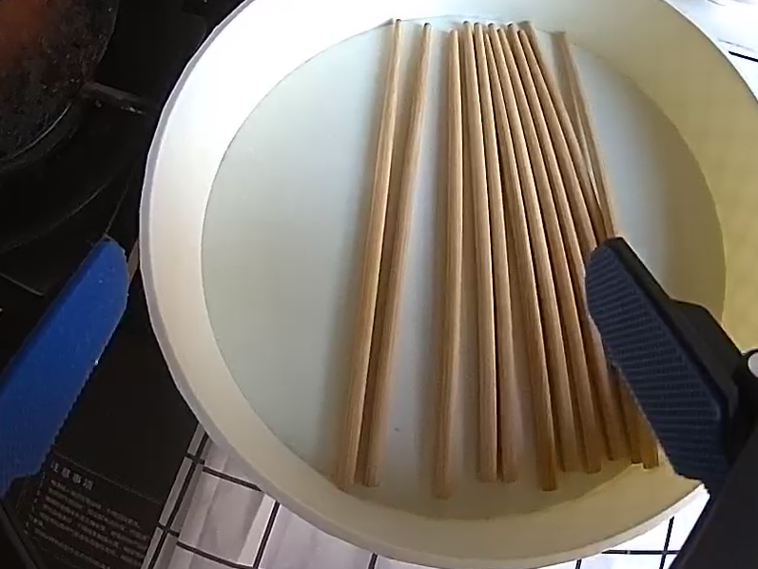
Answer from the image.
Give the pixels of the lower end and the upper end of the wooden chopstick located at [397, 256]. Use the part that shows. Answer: [361, 484] and [426, 24]
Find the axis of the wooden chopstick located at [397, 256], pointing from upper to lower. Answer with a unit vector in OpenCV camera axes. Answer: (-0.14, 0.96, -0.26)
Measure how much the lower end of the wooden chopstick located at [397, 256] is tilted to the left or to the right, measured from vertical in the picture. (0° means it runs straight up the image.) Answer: 8 degrees to the left
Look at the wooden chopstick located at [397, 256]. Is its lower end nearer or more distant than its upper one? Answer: nearer
